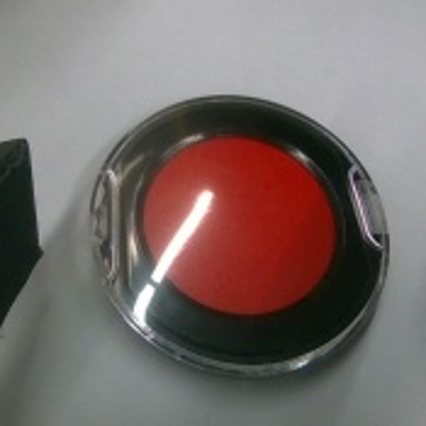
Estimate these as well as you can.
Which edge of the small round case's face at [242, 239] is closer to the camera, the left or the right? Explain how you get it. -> Normal (right, down, forward): x=0.13, y=-0.38, z=-0.92
Result: Left.
